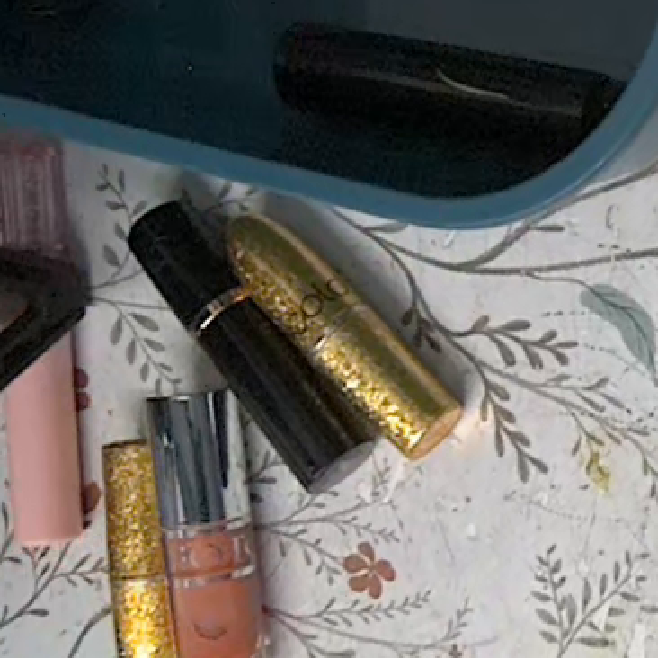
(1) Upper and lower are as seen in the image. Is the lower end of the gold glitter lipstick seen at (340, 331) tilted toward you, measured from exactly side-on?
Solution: yes
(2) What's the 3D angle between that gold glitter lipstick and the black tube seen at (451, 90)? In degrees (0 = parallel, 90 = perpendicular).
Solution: 34 degrees
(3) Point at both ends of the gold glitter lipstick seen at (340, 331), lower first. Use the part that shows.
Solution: (447, 442) and (226, 213)
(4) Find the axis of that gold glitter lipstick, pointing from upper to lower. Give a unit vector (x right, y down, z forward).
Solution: [0.65, 0.67, -0.35]
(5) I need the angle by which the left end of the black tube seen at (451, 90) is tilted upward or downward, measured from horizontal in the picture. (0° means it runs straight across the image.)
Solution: 8 degrees upward
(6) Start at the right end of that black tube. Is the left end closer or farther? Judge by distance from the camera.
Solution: farther
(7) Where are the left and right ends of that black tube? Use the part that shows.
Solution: (274, 65) and (616, 113)
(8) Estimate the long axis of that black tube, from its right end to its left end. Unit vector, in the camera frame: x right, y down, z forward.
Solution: [-0.81, -0.16, 0.56]
